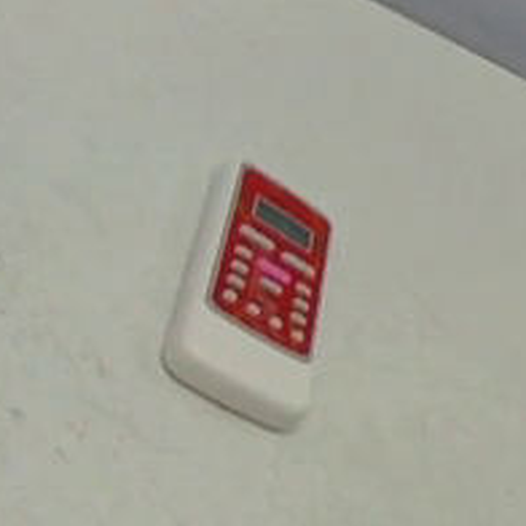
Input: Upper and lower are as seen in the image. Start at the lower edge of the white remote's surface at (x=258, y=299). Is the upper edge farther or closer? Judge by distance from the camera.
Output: Farther.
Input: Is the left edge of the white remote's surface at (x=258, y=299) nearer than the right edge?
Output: Yep.
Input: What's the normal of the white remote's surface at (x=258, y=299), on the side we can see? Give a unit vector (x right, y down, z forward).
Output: x=0.52, y=-0.62, z=-0.59
